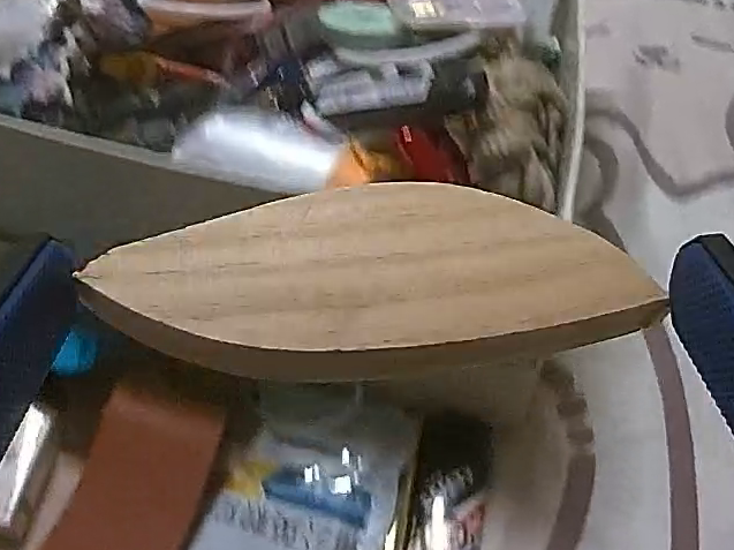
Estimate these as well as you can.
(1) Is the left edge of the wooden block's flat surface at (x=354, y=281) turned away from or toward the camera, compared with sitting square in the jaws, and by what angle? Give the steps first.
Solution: Normal (right, down, forward): [0.04, -0.56, -0.83]
Line between the fingertips: [1.00, 0.00, -0.01]
Result: Toward by 3°.
